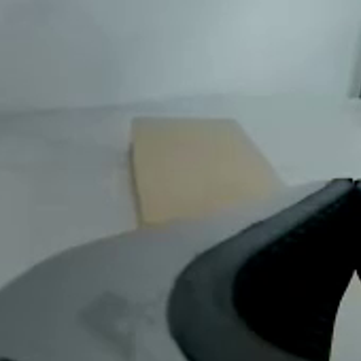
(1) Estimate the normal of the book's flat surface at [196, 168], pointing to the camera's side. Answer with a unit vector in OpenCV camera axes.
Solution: (0.07, -0.82, -0.56)
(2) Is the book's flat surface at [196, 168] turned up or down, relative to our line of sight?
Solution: up
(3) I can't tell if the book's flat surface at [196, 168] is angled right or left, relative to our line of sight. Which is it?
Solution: right
